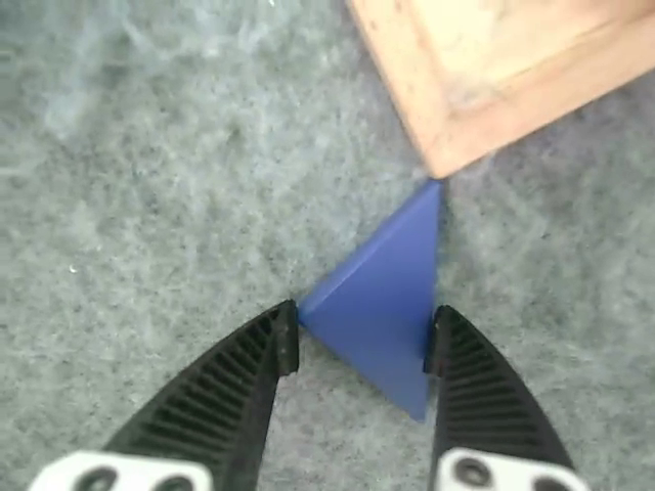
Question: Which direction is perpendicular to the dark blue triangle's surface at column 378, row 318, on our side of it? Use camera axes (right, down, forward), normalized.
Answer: [0.06, 0.35, -0.94]

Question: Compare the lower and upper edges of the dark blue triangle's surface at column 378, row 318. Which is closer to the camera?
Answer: the upper edge

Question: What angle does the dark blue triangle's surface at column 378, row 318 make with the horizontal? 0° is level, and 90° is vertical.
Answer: 2 degrees

